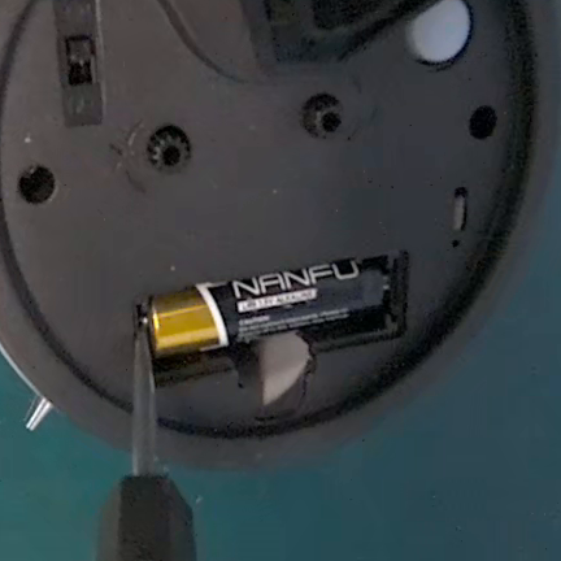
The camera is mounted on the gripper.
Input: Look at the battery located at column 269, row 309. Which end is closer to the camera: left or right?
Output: Left
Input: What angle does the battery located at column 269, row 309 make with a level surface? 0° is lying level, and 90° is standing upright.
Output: 1 degree
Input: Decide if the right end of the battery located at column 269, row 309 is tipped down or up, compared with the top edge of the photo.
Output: Up
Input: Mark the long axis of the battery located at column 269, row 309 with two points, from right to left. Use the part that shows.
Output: column 403, row 290 and column 142, row 327
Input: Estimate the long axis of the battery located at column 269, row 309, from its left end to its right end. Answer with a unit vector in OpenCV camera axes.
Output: (0.90, -0.12, 0.41)
